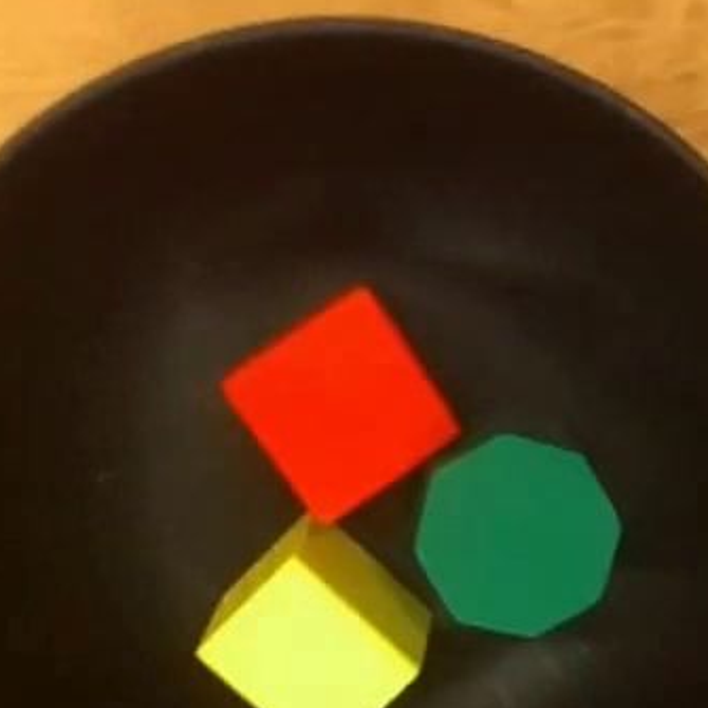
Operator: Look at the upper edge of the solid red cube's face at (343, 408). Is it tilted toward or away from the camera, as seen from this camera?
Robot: toward the camera
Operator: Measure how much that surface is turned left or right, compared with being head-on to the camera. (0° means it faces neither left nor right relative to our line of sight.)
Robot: left by 1°
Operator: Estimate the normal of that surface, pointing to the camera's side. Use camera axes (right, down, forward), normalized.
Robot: (-0.01, 0.14, -0.99)
